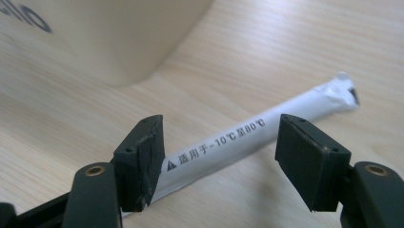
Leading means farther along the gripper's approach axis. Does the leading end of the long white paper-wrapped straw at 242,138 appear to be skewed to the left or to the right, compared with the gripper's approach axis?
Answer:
To the right
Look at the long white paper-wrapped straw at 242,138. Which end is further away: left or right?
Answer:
The right end
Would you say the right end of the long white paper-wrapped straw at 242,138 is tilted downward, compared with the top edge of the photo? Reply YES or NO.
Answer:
NO
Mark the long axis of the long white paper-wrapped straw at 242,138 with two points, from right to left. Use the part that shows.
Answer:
351,81 and 146,187
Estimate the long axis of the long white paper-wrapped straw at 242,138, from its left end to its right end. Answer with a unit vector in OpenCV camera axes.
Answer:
(0.89, -0.41, 0.22)
